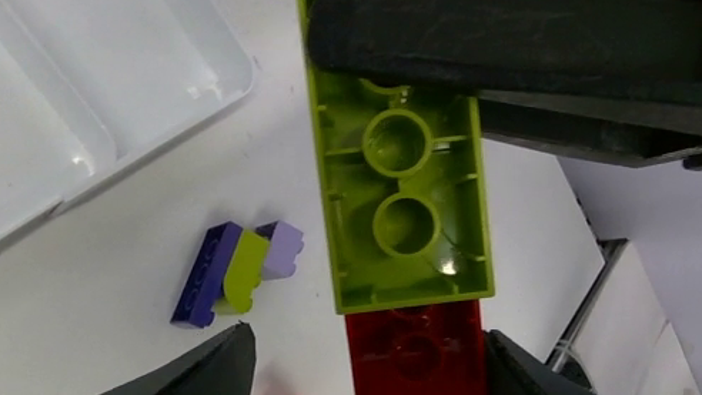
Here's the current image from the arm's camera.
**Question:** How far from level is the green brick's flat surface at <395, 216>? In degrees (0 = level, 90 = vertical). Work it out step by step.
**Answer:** Normal (right, down, forward): [-0.03, -0.03, -1.00]
Up: [0.59, -0.18, -0.79]
Result: 39 deg.

